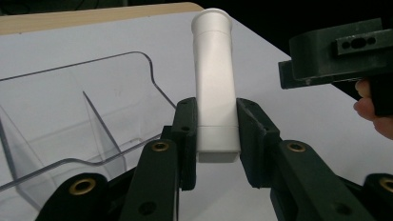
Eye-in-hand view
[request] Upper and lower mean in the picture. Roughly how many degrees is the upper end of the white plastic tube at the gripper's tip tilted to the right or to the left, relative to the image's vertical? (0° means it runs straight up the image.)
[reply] Left by 4°.
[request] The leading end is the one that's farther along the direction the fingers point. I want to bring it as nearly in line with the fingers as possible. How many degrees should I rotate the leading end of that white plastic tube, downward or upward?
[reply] Turn it down by 57°.
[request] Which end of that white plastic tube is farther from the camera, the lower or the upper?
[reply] Upper.
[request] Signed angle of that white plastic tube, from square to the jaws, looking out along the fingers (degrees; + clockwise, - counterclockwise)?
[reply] -3
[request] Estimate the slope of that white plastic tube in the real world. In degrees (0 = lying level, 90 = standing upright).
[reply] 26°.
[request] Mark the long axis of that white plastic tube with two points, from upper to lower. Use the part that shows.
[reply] 210,8 and 220,162
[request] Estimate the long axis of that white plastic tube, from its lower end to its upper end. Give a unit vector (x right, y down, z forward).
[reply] [-0.03, -0.96, 0.28]
